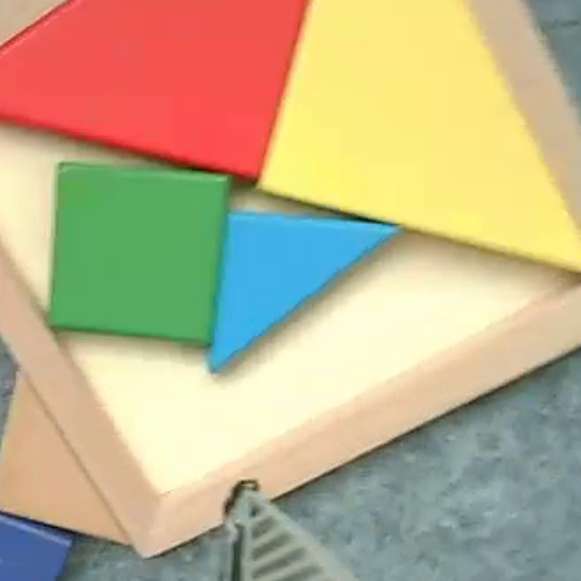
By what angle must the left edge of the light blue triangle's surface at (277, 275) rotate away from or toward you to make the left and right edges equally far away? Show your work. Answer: Normal (right, down, forward): [0.16, 0.10, -0.98]
Result: Turn it 9° away from me
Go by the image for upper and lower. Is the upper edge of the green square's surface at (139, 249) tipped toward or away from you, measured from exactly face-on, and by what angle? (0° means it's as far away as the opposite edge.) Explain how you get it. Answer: Normal (right, down, forward): [0.18, 0.11, -0.98]
Result: 3° toward me
